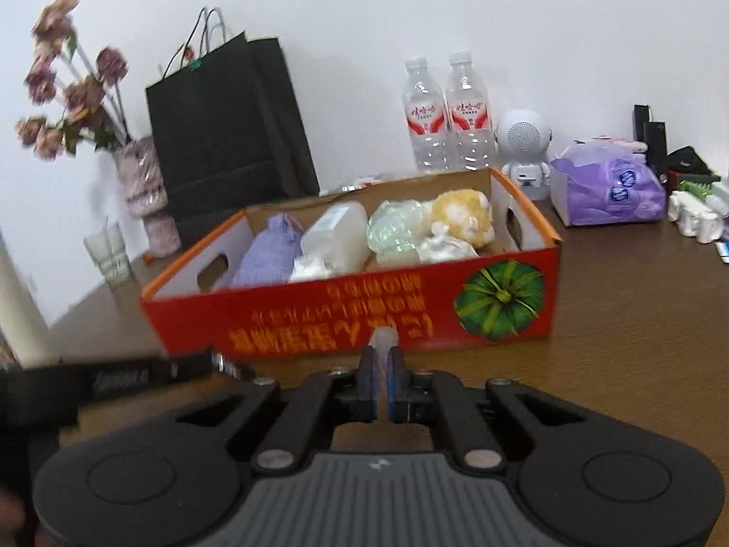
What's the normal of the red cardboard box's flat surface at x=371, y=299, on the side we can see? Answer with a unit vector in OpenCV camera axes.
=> x=-0.14, y=0.51, z=-0.85
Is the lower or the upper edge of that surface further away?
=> The lower edge.
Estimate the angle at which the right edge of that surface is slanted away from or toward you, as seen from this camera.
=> 9° toward me.
